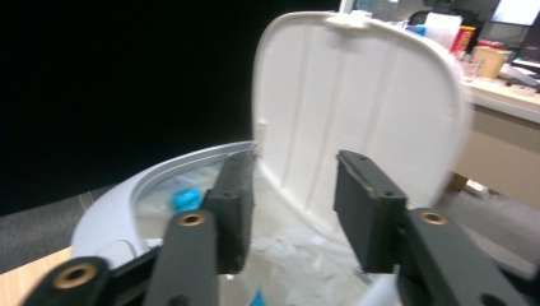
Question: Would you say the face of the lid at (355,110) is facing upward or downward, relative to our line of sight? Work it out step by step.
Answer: Normal (right, down, forward): x=-0.80, y=0.24, z=-0.55
Result: Down.

